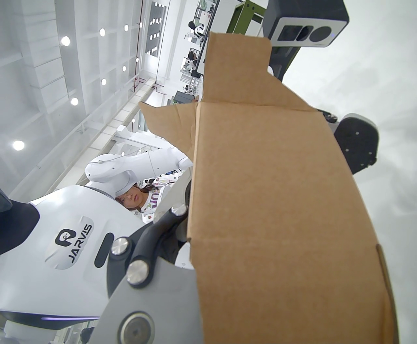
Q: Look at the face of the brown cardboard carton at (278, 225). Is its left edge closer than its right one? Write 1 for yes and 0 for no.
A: 1
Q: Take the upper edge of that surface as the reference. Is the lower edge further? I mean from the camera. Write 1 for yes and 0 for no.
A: 0
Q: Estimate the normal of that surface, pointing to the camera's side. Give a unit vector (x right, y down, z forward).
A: x=0.07, y=-0.46, z=-0.88
